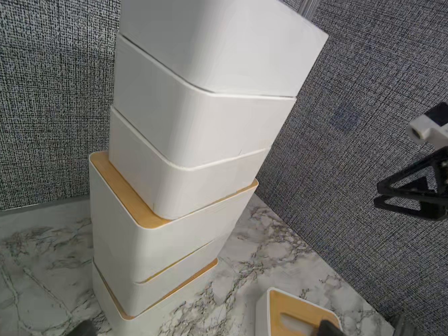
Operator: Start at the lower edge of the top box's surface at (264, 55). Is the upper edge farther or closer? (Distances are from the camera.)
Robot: Closer.
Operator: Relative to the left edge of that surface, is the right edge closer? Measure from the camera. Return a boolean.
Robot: False
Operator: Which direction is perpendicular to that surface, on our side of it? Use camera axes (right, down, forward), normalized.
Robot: (0.69, 0.54, -0.49)
